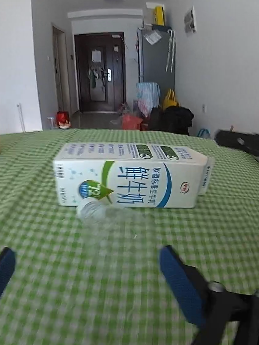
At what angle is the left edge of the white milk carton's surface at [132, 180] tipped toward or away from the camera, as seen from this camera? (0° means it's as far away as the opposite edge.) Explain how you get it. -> Normal (right, down, forward): x=0.09, y=0.44, z=-0.89
Result: toward the camera by 7°
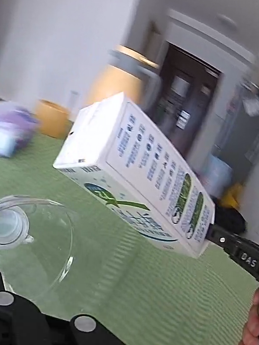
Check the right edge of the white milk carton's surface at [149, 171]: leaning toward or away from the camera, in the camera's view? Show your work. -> Normal (right, down, forward): x=0.70, y=-0.02, z=-0.71
Result: away from the camera
